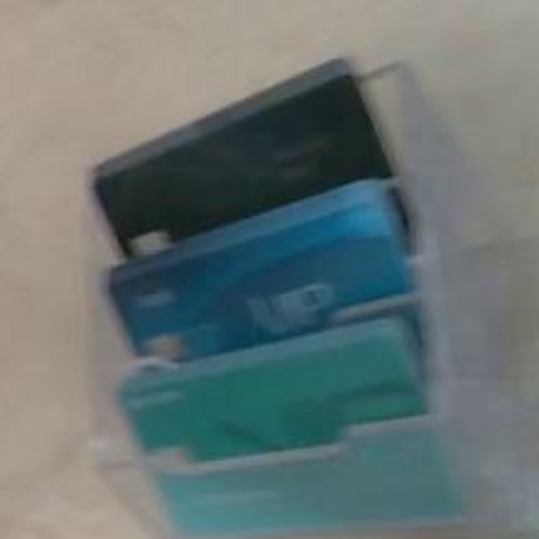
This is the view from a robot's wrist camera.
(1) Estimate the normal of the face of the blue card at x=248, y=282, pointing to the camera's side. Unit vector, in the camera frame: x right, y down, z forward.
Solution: (-0.38, 0.19, -0.90)
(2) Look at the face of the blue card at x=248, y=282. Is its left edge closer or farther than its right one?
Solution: Farther
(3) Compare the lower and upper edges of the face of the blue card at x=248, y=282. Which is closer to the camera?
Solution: Upper
